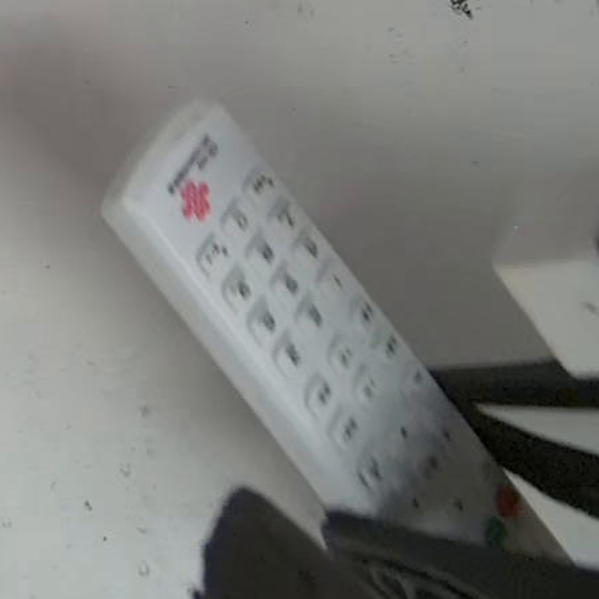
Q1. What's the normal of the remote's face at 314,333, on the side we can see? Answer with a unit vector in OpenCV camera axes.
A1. x=0.73, y=-0.09, z=-0.68

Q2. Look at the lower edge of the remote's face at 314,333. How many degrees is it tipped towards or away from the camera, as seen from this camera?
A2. 6° towards the camera

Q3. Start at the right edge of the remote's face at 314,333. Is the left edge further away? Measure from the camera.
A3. No

